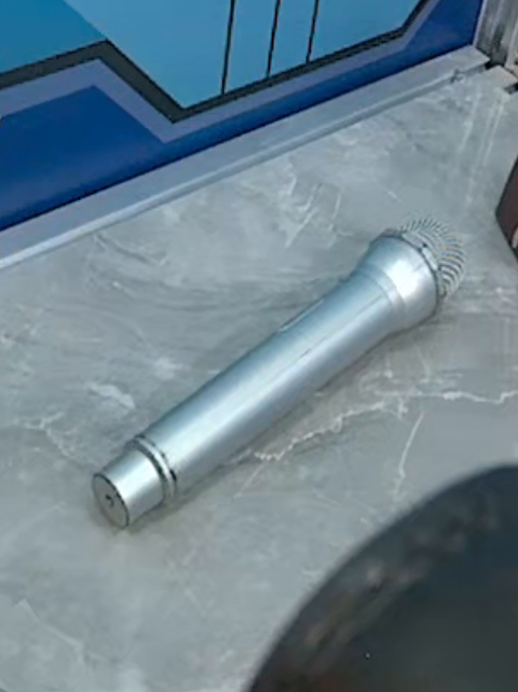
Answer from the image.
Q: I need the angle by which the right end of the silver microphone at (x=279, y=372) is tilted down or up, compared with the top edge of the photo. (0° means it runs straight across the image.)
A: Up by 38 deg
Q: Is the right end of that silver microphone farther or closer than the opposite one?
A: Farther
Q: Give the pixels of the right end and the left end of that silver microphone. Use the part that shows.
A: (x=453, y=238) and (x=101, y=510)
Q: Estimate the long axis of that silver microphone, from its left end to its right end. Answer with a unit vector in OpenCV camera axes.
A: [0.70, -0.48, 0.53]
